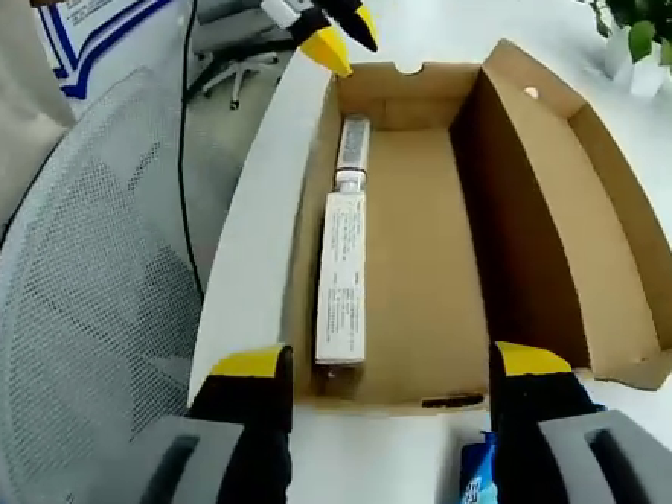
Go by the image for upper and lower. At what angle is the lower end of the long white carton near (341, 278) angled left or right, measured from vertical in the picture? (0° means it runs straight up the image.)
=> 2° left
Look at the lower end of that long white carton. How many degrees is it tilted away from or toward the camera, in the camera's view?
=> 26° toward
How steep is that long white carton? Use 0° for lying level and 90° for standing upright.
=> 0°
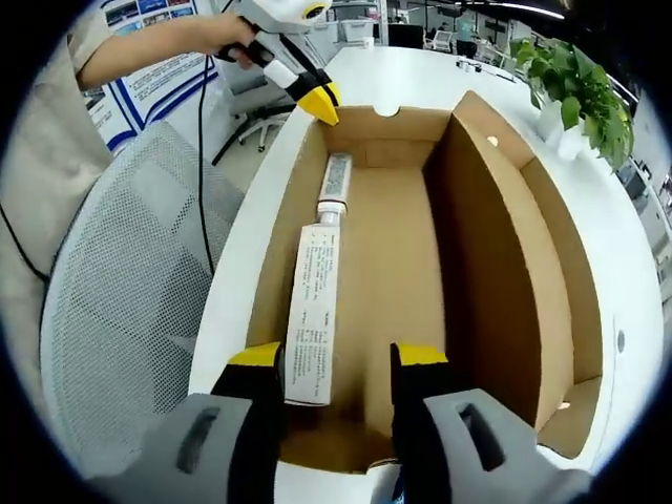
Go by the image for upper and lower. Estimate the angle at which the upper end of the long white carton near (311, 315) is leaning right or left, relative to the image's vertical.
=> 4° right
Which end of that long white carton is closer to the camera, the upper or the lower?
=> lower
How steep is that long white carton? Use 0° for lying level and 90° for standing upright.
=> 0°
